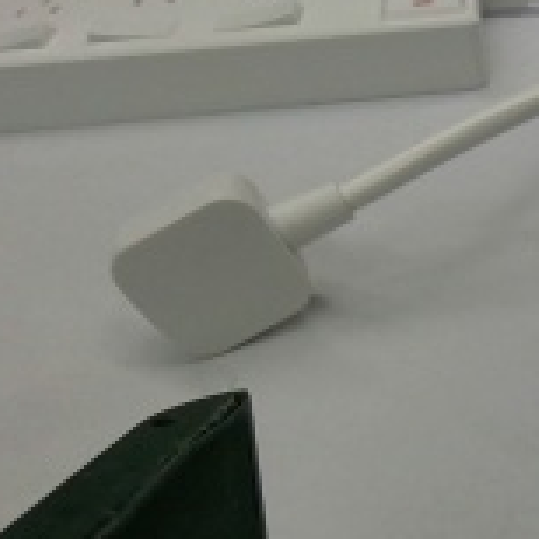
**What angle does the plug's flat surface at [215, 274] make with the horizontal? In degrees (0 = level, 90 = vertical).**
84 deg.

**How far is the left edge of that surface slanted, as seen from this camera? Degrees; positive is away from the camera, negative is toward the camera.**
-2

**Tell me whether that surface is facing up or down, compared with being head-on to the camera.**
Down.

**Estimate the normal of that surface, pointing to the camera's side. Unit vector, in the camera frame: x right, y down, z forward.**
x=0.08, y=0.50, z=-0.86

